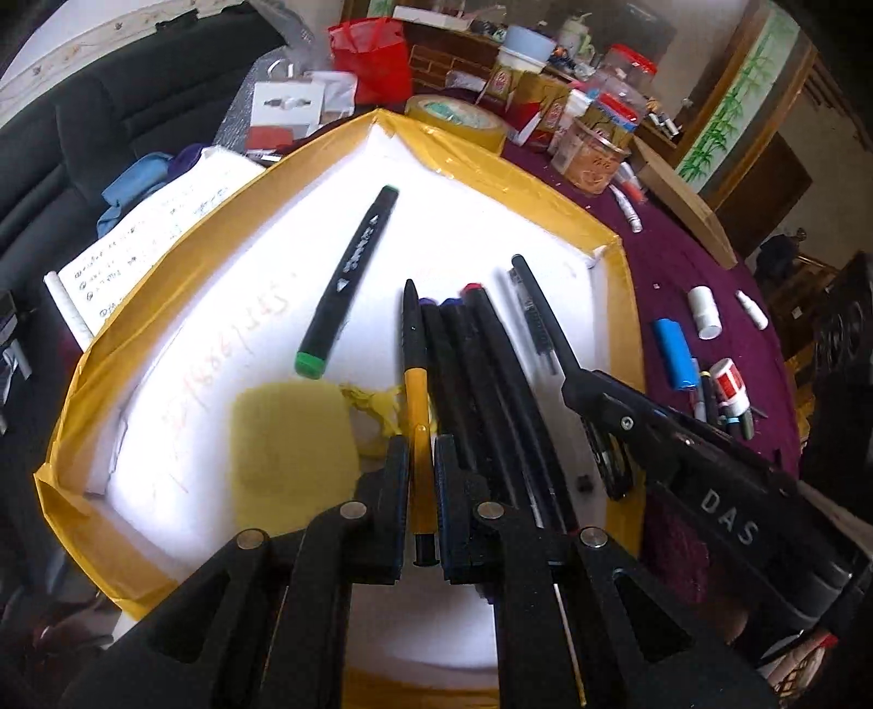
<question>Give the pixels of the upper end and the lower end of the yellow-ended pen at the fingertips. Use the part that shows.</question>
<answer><410, 279> and <427, 565></answer>
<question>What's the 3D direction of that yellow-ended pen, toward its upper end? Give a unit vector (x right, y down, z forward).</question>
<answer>[-0.08, -0.84, 0.54]</answer>
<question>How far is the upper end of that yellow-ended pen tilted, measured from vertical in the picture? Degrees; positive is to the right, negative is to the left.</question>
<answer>-3</answer>
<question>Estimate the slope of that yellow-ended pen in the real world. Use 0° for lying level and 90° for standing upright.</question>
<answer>6°</answer>
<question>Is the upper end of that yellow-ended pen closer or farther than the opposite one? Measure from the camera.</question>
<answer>farther</answer>
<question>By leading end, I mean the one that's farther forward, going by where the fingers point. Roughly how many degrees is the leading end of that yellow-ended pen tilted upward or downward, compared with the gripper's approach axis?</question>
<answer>upward by 42°</answer>
